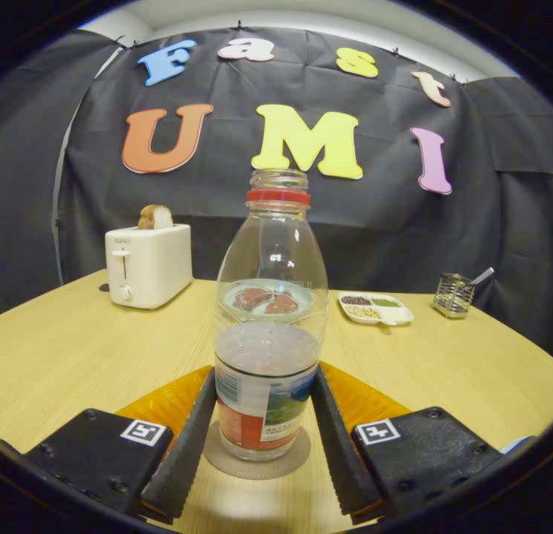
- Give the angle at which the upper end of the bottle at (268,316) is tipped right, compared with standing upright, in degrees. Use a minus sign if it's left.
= -1
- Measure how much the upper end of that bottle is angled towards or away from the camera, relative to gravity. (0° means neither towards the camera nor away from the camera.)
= Away from the camera by 14°.
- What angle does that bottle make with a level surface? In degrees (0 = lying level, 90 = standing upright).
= 76°.
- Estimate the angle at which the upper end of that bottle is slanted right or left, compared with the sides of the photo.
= Right by 6°.
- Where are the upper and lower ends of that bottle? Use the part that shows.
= (282,168) and (251,460)
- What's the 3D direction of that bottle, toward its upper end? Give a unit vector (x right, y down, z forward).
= x=0.09, y=-1.00, z=0.00
